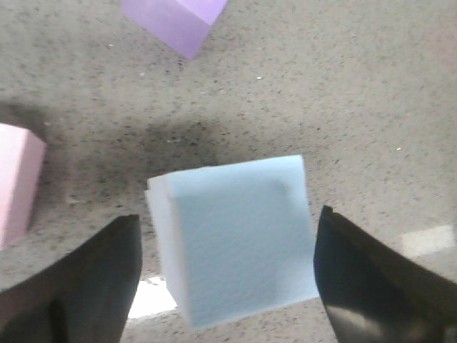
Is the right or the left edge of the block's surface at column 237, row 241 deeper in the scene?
The right edge.
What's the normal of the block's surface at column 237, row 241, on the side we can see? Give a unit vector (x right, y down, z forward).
(0.32, -0.05, -0.94)
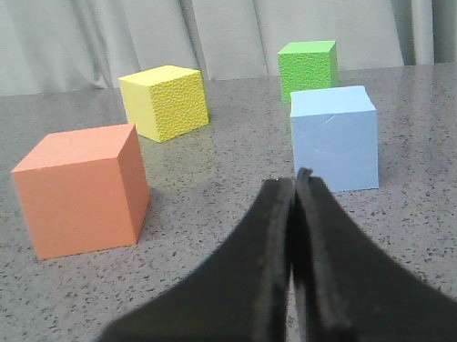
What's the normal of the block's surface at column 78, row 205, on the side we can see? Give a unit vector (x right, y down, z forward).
(0.04, 0.44, -0.90)
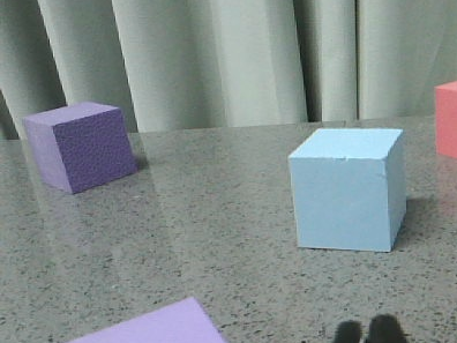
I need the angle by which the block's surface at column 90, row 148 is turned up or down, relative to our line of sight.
8° down.
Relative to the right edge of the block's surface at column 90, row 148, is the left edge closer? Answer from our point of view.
Yes.
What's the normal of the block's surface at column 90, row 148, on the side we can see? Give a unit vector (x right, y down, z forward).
(0.62, 0.15, -0.77)
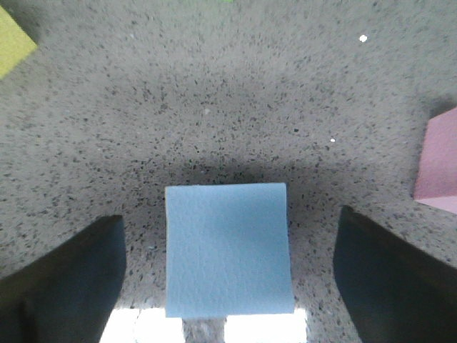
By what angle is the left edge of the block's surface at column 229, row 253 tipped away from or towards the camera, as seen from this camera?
4° towards the camera.
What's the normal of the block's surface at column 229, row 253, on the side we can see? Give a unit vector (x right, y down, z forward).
(0.06, -0.16, -0.98)
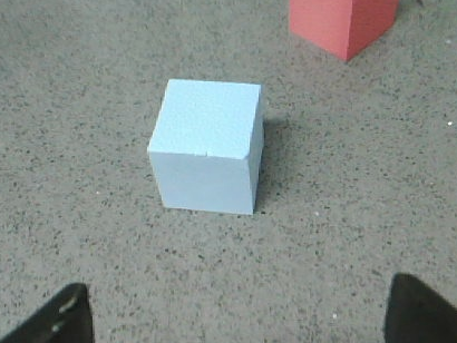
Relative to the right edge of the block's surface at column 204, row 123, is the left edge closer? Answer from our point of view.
No.
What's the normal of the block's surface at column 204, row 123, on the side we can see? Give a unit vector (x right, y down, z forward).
(-0.09, -0.60, -0.80)
